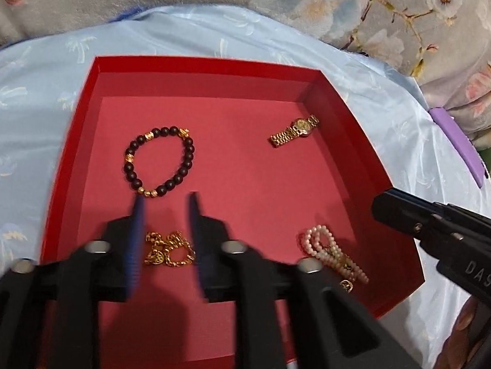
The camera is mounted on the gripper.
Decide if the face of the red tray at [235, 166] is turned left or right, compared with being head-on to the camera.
right
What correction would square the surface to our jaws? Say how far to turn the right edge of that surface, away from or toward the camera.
turn it toward the camera by 2°
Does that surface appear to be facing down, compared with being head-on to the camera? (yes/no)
no
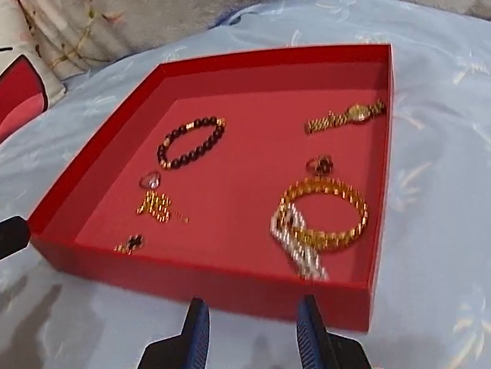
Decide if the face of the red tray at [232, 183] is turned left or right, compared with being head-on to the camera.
left
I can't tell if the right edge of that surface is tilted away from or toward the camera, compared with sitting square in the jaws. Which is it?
toward
